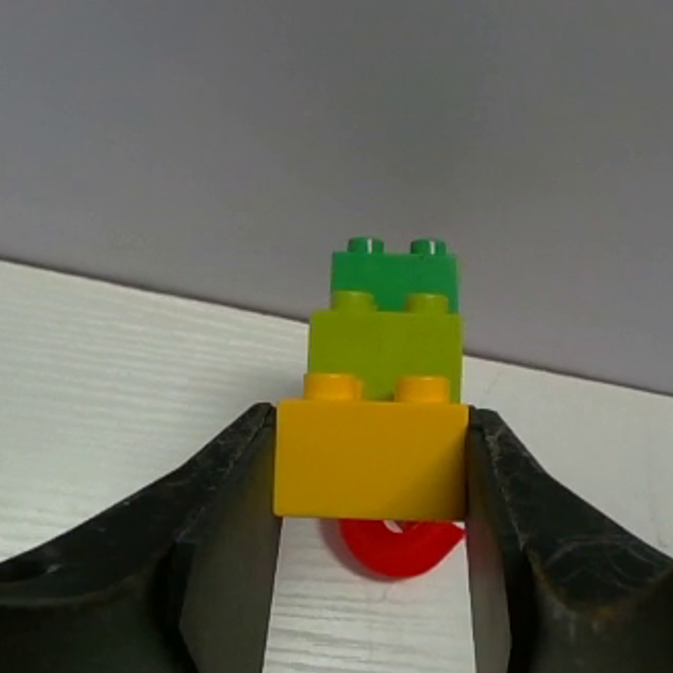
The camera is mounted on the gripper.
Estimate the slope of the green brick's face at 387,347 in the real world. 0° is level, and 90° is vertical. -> 27 deg
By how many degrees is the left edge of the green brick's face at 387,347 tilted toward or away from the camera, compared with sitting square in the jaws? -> away from the camera by 6 deg
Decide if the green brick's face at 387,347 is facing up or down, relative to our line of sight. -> up
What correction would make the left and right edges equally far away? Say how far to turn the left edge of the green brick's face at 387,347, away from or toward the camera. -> turn it toward the camera by 8 deg
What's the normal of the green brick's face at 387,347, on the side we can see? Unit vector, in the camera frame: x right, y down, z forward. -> x=-0.19, y=-0.19, z=-0.96
